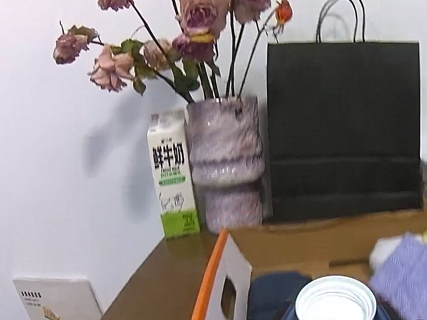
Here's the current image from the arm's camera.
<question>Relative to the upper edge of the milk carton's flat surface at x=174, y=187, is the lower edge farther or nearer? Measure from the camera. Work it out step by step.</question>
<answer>Normal (right, down, forward): x=-0.03, y=0.14, z=-0.99
Result: Farther</answer>
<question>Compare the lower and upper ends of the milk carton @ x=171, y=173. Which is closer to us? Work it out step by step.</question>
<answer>Ends: upper x=164, y=111; lower x=182, y=235
Axis, lower to upper (right, down, forward): x=-0.13, y=-0.98, z=-0.12
Result: The upper end</answer>
